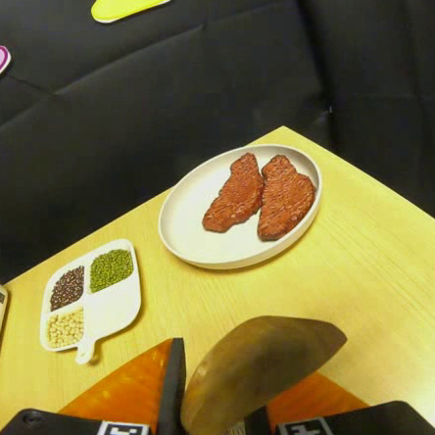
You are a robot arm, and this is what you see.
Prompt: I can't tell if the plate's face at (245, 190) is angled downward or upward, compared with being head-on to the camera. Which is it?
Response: upward

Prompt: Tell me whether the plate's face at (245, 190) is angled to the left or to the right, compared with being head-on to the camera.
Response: to the left

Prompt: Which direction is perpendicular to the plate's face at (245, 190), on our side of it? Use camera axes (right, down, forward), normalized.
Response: x=-0.51, y=-0.61, z=-0.60

